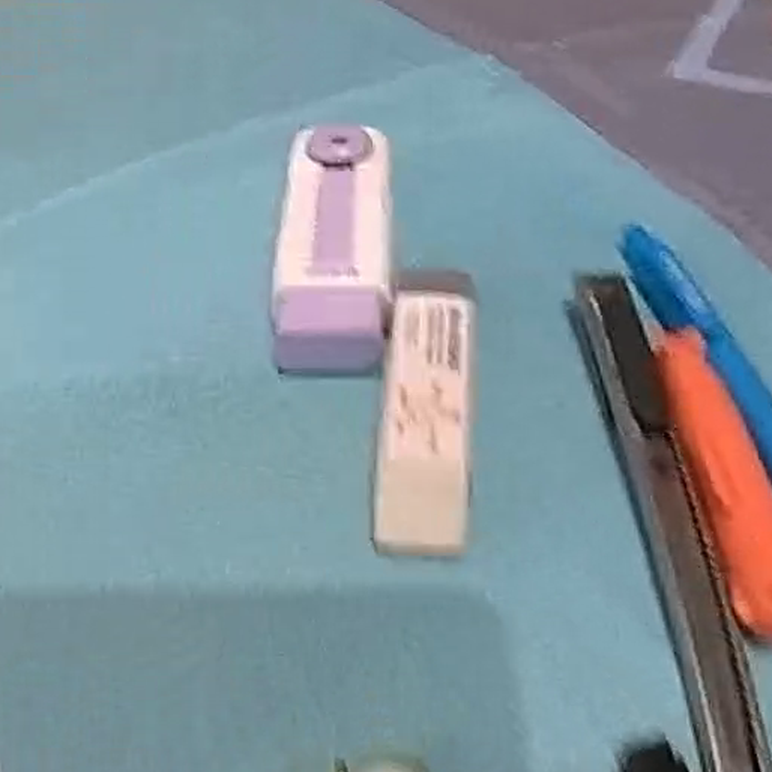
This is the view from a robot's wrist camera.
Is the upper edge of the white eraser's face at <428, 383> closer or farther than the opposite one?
farther
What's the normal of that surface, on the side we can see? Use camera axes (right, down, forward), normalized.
[0.03, -0.70, -0.71]
